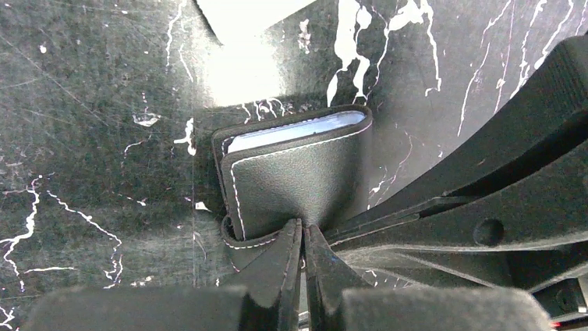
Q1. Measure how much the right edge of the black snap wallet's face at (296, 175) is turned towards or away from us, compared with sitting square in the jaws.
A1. Away from us by 19°

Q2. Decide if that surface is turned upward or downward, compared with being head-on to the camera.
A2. Downward

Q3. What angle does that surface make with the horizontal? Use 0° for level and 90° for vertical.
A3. 6°

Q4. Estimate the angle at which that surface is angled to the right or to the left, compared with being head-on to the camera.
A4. To the right by 19°

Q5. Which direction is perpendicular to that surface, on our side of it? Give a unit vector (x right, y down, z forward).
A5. [0.29, 0.43, -0.85]

